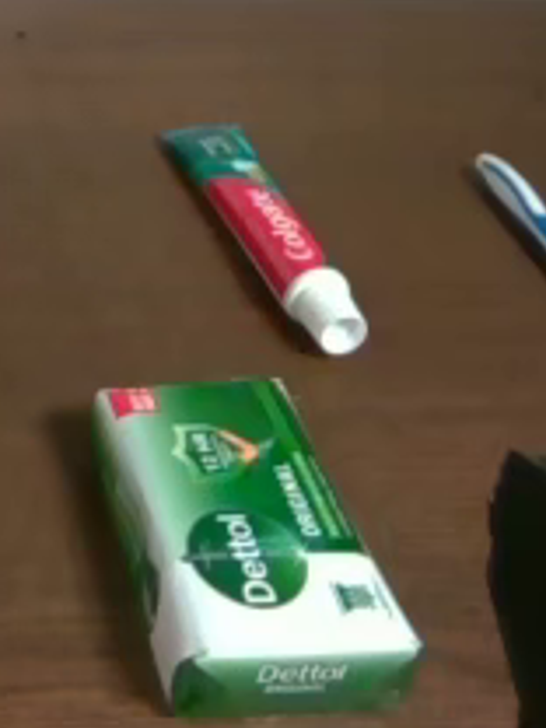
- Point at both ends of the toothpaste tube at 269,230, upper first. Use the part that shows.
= 191,115 and 352,351
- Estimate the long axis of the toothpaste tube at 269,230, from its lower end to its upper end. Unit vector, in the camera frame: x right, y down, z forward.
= [-0.34, -0.62, 0.70]
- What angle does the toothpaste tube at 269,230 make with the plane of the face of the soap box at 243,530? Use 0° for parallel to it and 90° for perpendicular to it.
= 2 deg
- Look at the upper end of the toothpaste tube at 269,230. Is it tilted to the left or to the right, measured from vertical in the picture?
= to the left
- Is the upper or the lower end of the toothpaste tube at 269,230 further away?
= the upper end
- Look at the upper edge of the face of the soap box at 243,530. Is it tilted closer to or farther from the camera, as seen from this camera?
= farther from the camera
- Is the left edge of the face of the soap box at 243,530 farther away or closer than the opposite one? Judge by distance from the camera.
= closer
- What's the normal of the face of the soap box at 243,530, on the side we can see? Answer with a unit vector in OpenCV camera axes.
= [0.21, -0.75, -0.62]
